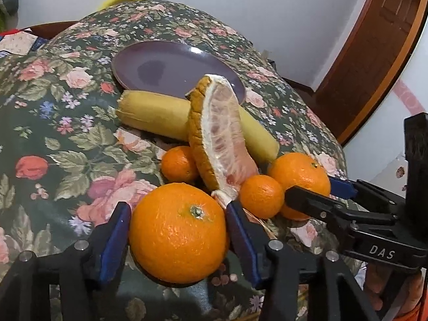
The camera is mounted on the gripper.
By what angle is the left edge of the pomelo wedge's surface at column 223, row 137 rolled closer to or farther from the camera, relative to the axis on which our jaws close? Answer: Closer by 36 degrees
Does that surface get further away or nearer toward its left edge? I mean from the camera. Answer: Nearer
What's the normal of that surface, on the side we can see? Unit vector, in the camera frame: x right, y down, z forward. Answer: (0.72, -0.02, -0.69)
